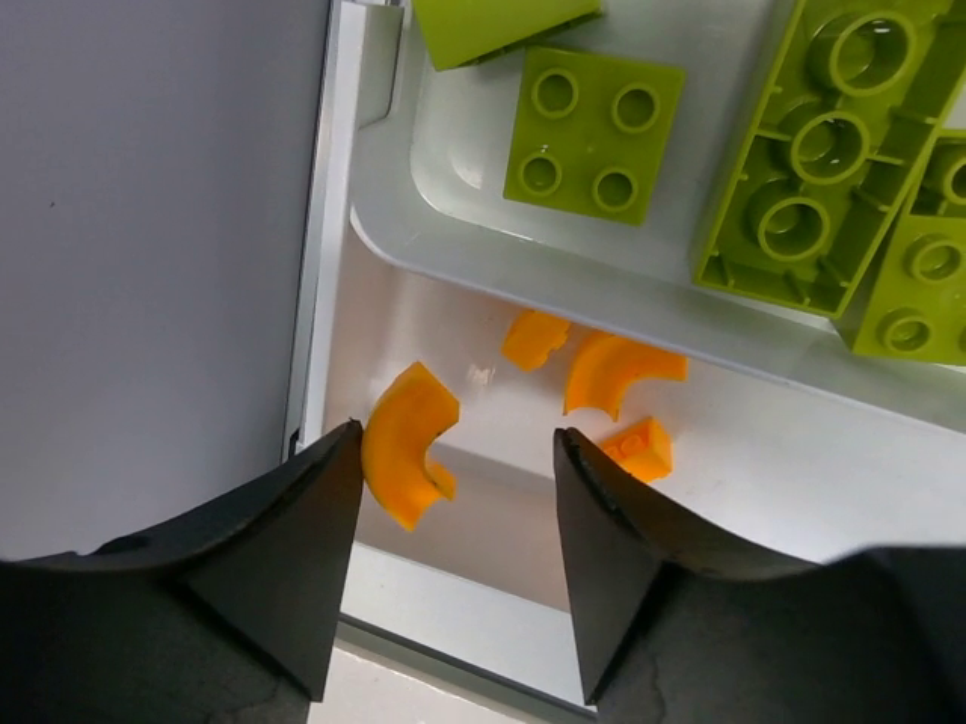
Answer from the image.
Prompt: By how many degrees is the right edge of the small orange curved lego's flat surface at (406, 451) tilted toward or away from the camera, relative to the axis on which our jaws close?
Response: 17 deg away

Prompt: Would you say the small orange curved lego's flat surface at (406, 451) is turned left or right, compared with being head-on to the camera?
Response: right

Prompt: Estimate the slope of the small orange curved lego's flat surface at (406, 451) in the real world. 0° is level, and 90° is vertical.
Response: 37 deg

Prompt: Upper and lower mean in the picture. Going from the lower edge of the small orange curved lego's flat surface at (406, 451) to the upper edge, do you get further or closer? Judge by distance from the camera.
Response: closer

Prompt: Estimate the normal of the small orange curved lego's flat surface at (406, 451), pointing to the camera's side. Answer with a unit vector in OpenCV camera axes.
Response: [0.29, 0.16, -0.94]

